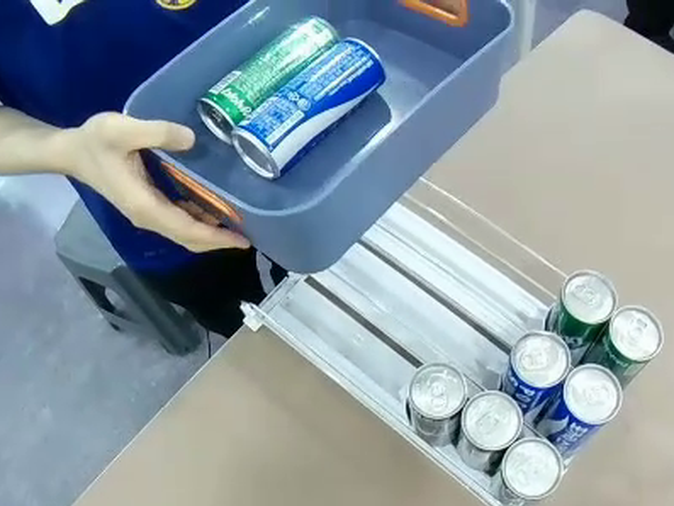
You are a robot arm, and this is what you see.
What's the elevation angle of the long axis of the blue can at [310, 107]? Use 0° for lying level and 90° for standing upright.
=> 1 degree
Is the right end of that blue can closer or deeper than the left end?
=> deeper
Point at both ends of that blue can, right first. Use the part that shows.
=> [374, 52] and [247, 164]
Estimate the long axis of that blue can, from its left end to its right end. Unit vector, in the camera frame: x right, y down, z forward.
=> [0.66, -0.69, 0.28]
